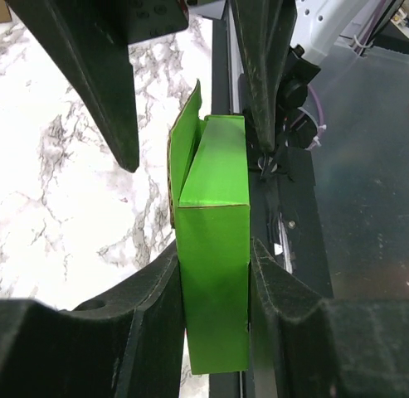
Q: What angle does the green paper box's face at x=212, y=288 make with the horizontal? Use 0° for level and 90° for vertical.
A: 55°
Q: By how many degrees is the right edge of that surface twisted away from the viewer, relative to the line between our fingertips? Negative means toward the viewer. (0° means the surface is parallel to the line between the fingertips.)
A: 4
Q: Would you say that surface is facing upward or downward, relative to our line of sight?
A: Down
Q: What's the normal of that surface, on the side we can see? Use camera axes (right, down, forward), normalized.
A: (-0.01, 0.43, -0.90)
